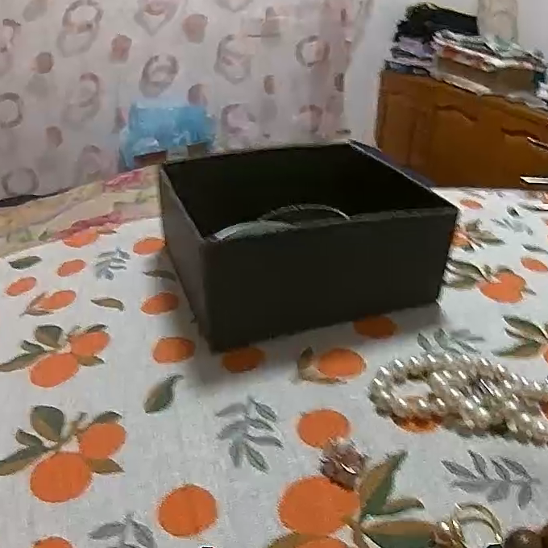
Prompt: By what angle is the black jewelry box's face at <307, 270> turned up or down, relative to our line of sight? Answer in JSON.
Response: {"direction": "down", "degrees": 32}

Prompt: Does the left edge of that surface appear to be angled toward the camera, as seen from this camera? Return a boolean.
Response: True

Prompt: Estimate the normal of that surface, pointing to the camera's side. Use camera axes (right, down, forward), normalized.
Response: (0.35, 0.48, -0.80)

